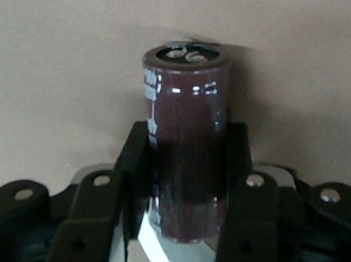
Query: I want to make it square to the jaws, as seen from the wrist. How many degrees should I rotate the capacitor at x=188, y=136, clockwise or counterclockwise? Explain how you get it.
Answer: Ends: lower x=187, y=243; upper x=189, y=41
Axis, upper to lower (right, down, forward): [0.01, 0.89, 0.45]
Fingers: [0.09, -0.37, 0.92]
Result: turn it CCW by 2°
